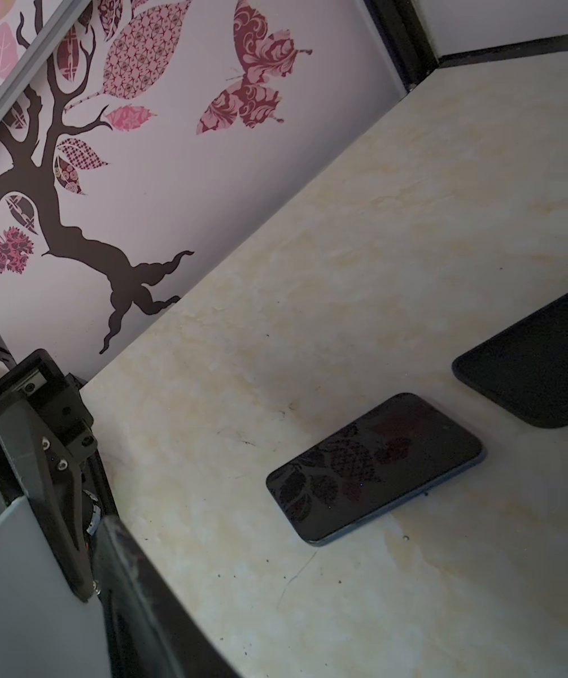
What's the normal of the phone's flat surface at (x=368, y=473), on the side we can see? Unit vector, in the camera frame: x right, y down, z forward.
(-0.41, -0.59, -0.69)
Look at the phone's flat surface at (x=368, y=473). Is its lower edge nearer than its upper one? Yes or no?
Yes.
